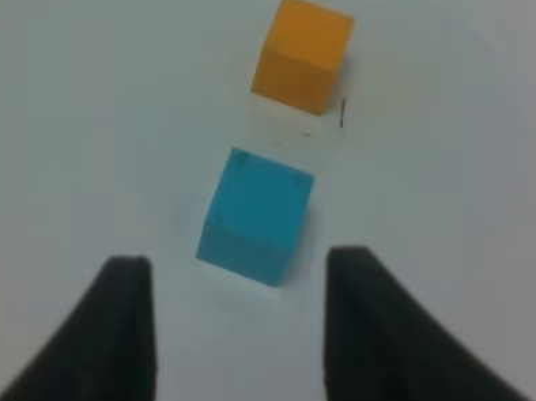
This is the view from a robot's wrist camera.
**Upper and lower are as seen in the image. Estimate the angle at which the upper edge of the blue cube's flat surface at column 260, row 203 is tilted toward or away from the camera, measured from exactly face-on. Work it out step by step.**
Normal (right, down, forward): x=0.18, y=-0.48, z=-0.86
Result: away by 29°

